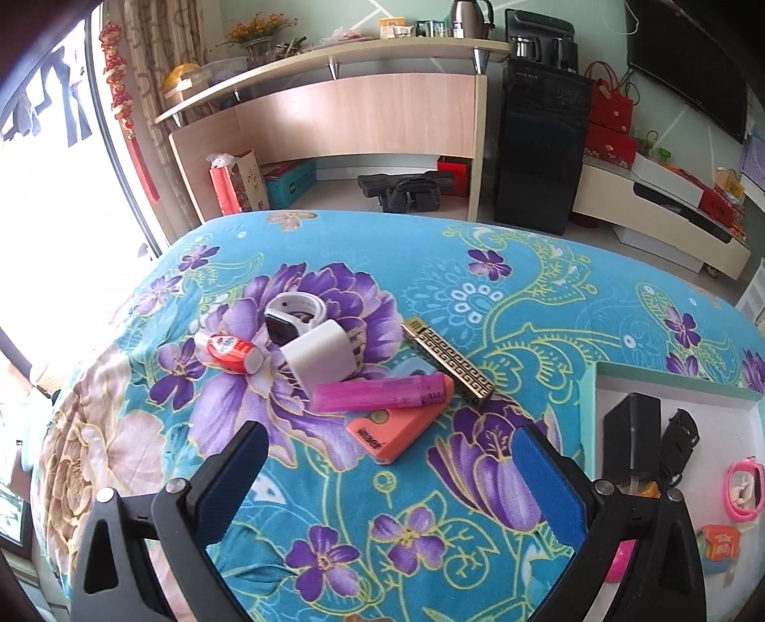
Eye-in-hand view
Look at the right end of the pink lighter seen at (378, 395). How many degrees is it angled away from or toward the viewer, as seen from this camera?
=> Toward by 11 deg.
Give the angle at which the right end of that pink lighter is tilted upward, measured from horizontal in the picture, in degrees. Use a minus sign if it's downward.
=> 5
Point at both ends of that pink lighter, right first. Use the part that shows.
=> (445, 388) and (310, 399)
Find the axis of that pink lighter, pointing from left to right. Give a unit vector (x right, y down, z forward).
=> [0.98, -0.12, -0.14]
